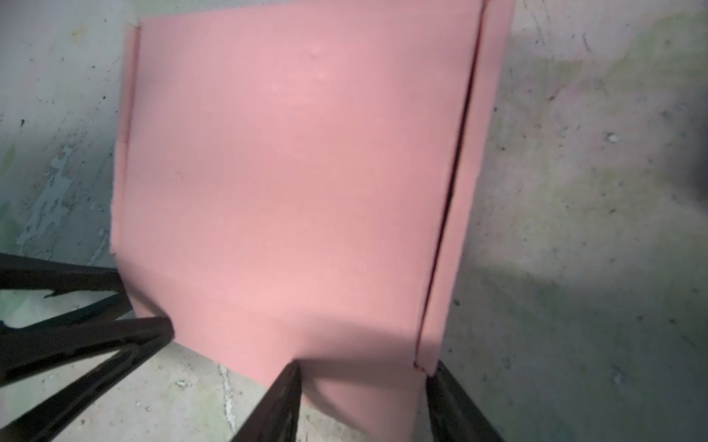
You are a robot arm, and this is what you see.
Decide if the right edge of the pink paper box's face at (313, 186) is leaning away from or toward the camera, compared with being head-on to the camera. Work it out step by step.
Normal (right, down, forward): x=-0.36, y=0.01, z=-0.93
Result: toward
